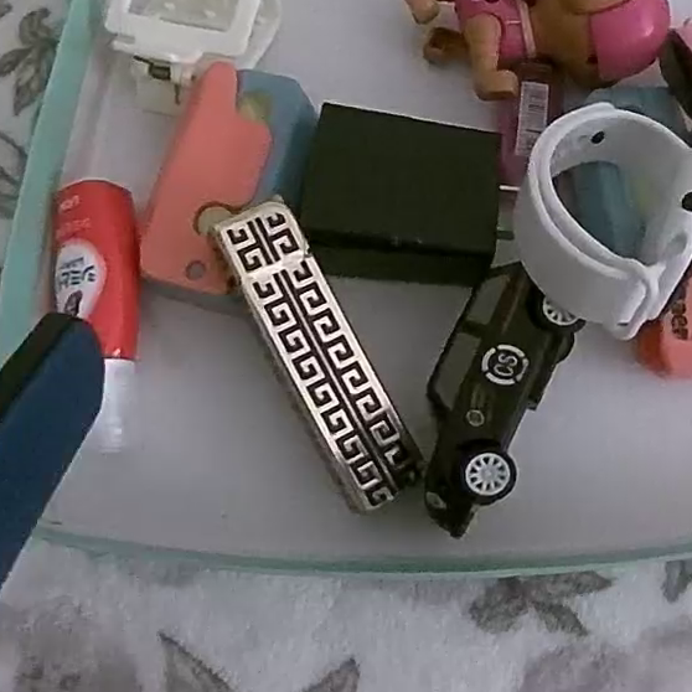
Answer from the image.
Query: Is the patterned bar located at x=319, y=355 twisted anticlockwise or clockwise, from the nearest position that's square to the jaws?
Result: Anticlockwise
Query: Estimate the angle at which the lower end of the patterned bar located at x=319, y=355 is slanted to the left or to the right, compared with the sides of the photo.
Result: To the right by 26°
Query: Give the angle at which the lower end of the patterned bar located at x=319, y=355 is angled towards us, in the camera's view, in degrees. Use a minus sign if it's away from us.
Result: -3
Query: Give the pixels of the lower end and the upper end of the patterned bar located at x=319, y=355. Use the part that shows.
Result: x=393, y=499 and x=250, y=208
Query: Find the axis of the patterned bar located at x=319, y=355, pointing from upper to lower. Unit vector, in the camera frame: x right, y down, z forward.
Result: x=0.43, y=0.90, z=0.05
